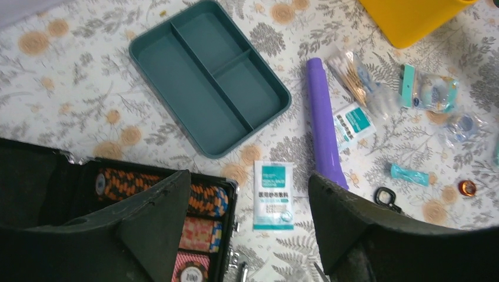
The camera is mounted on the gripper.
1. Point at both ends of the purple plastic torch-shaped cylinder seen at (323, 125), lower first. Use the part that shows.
(332, 190) and (313, 58)
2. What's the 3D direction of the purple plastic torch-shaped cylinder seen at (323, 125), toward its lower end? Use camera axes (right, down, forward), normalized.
[0.08, 0.97, -0.23]
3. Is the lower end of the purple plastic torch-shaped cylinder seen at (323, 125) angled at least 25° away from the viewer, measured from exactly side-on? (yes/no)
No.
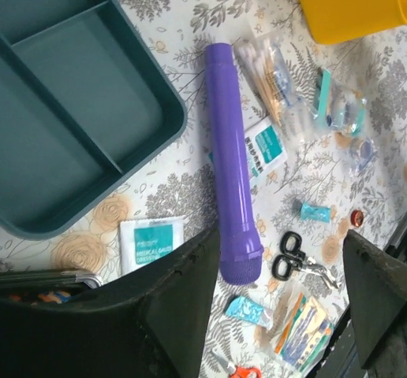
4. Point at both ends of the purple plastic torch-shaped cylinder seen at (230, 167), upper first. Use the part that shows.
(217, 43) and (243, 284)
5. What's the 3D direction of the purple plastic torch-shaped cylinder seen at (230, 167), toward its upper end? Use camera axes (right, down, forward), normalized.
[-0.11, -0.99, -0.04]
